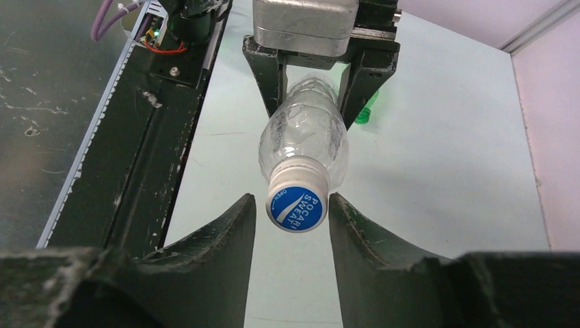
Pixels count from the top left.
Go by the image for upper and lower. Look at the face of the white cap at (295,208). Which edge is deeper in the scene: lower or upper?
the lower edge

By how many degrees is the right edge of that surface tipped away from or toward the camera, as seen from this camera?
3° toward the camera

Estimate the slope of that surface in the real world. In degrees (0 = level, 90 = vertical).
48°

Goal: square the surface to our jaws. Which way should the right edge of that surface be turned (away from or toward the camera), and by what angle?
turn it 3° away from the camera

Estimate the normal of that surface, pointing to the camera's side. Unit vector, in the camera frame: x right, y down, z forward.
[-0.06, 0.41, -0.91]

